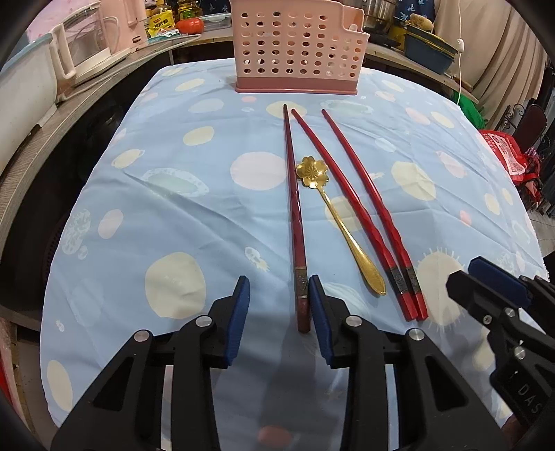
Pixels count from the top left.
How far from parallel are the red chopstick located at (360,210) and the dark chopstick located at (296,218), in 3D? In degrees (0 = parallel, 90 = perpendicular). 16°
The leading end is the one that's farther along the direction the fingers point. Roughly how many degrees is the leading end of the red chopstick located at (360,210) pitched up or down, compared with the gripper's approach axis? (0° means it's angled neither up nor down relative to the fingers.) 44° up
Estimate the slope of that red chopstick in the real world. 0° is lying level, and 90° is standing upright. 0°
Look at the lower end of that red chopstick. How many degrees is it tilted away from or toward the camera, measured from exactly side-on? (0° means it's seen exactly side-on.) 32° toward
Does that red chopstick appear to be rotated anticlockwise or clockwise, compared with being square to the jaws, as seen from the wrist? anticlockwise
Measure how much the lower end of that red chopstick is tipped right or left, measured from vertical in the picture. 30° right
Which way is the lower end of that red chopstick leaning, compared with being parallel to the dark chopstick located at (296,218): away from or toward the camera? away
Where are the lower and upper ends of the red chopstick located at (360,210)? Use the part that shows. (413,320) and (292,109)
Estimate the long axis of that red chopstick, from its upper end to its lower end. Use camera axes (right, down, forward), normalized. [0.30, 0.83, -0.48]
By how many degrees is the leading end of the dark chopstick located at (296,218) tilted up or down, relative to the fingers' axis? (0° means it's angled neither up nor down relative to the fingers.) 44° up
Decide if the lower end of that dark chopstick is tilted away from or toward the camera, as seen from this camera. toward
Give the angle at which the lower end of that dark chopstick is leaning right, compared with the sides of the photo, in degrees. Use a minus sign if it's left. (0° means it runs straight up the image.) 5
